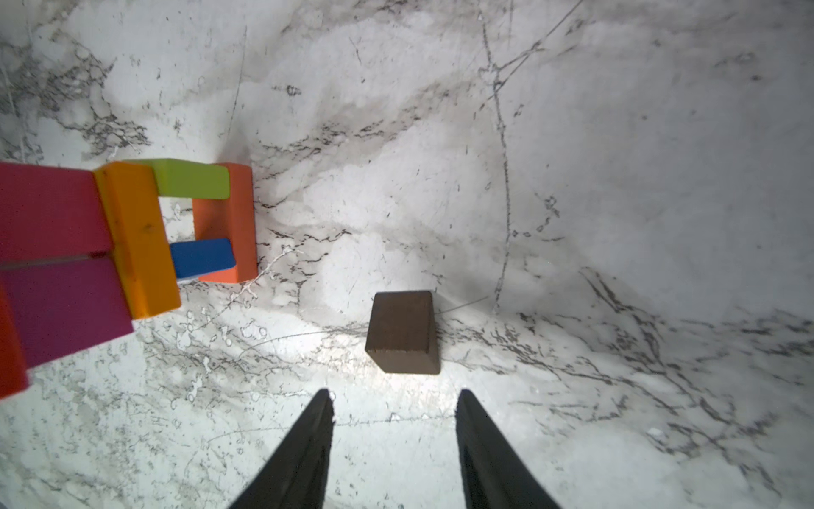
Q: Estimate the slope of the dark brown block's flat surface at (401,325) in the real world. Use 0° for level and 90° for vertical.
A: 48°
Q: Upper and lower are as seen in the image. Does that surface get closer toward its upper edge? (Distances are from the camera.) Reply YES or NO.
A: NO
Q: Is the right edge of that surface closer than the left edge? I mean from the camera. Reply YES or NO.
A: YES
